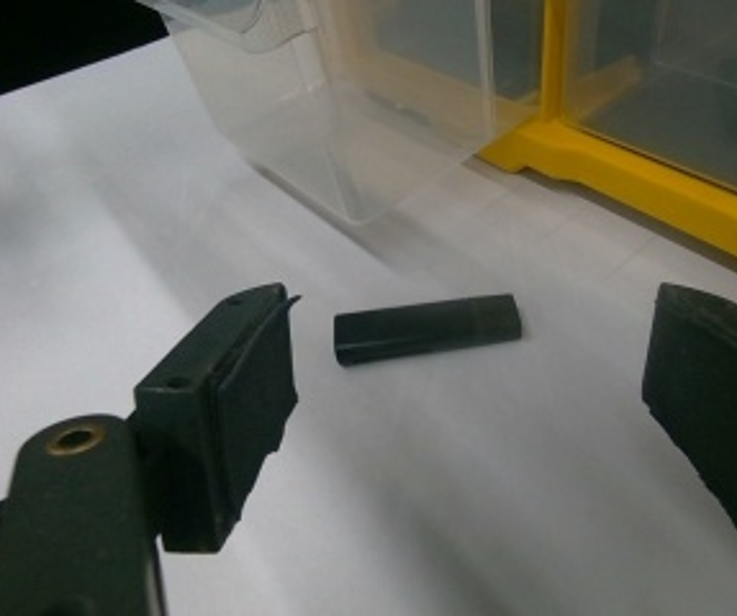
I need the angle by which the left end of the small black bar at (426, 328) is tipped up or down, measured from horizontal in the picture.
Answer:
down by 6°
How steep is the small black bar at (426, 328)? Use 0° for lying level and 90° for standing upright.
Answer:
2°
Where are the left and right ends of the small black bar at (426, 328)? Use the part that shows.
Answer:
(333, 338) and (519, 318)
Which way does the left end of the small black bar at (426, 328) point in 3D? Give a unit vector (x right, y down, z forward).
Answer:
x=-0.99, y=0.11, z=0.11
